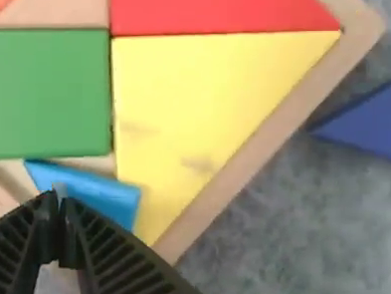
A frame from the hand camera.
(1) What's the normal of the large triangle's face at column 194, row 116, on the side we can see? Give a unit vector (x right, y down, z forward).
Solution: [0.34, 0.12, -0.93]
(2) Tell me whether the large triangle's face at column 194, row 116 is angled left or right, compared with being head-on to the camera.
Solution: right
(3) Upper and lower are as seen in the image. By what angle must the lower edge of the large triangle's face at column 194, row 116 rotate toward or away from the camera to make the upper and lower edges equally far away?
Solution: turn it toward the camera by 3°
